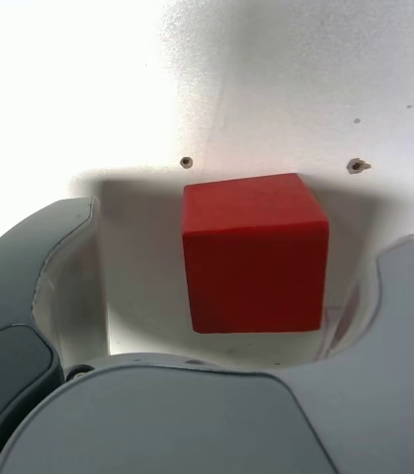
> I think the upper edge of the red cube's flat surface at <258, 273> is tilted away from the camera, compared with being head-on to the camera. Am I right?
no
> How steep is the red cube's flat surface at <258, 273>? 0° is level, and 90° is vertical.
2°
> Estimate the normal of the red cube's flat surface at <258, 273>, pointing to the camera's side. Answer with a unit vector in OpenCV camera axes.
[0.05, 0.46, -0.89]
